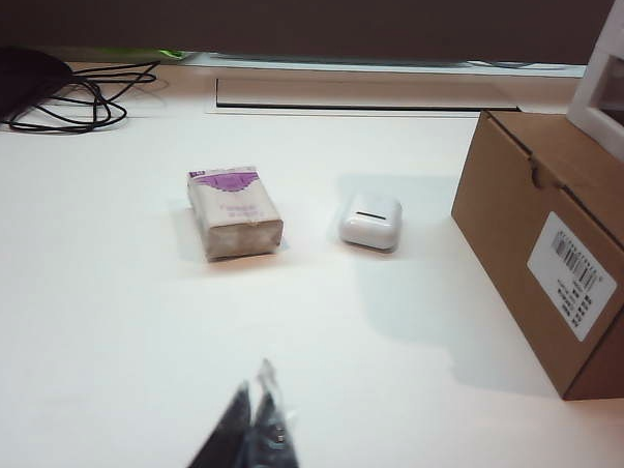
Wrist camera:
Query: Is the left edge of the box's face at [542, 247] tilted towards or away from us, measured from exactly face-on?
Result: Away.
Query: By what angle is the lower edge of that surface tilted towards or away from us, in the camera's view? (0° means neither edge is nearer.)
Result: Away by 2 degrees.
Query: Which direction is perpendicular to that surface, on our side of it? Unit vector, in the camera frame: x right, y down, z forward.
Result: [-0.99, 0.00, -0.14]
